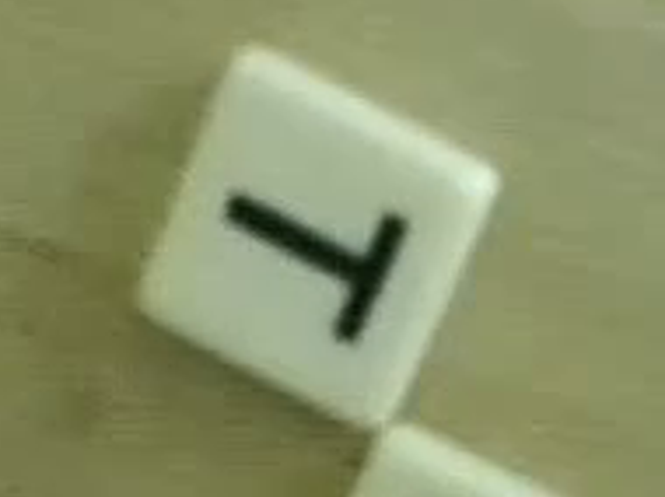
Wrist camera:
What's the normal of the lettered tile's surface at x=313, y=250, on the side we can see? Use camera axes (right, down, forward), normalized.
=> [-0.26, 0.16, -0.95]
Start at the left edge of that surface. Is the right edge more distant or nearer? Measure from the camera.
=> Nearer
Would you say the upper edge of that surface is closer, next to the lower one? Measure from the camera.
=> Yes
